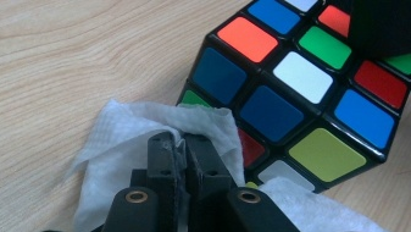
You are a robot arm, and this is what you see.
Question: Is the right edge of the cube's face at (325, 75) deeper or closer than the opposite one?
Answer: Deeper.

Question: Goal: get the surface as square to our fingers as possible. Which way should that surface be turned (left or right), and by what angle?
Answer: Turn it left by 2°.

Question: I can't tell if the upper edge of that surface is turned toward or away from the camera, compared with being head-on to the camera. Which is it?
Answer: Away from the camera.

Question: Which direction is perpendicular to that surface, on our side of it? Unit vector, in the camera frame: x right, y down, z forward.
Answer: (0.21, -0.45, -0.87)

